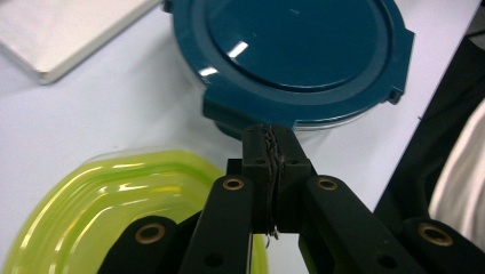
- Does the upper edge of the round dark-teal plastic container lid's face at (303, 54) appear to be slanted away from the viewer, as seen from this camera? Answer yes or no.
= Yes.
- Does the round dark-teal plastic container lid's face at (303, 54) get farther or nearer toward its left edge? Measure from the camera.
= Nearer.
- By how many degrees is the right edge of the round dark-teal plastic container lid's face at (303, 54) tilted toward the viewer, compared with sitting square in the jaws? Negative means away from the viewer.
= -6
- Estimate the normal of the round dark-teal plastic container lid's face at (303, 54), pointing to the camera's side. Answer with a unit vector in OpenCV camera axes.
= [0.10, -0.32, -0.94]
